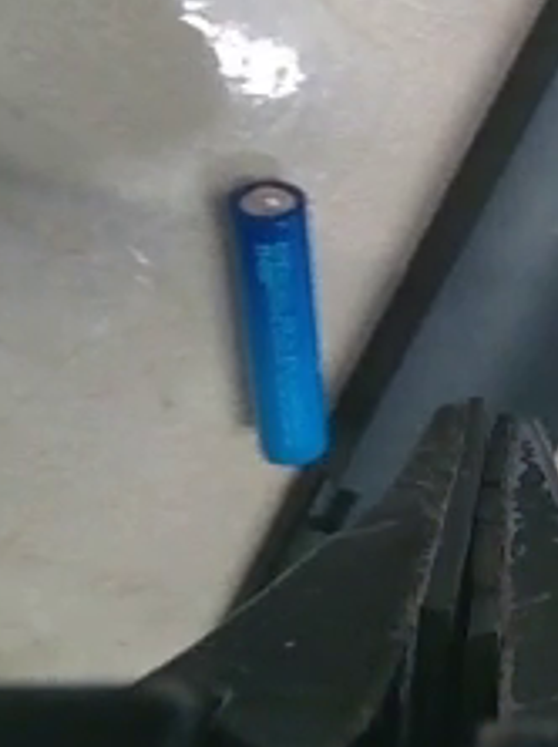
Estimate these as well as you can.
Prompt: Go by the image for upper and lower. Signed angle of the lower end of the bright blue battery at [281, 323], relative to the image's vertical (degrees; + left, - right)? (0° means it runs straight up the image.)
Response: -6

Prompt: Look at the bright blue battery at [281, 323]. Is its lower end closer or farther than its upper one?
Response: Farther

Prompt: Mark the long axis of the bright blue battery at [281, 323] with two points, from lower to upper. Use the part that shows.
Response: [296, 466] and [266, 182]

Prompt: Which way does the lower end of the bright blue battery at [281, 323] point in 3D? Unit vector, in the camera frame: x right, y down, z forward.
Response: x=0.09, y=0.80, z=0.60

